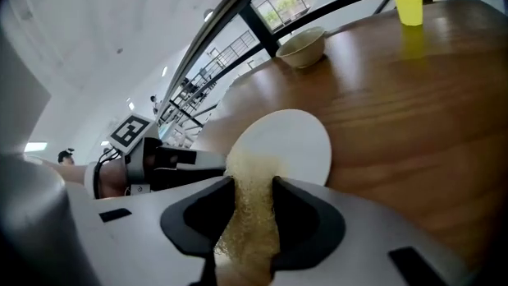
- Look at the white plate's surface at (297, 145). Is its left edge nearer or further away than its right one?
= further away
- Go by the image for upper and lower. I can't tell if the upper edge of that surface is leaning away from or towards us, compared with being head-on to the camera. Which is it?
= away
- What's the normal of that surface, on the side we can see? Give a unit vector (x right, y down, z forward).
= x=-0.64, y=-0.45, z=-0.62
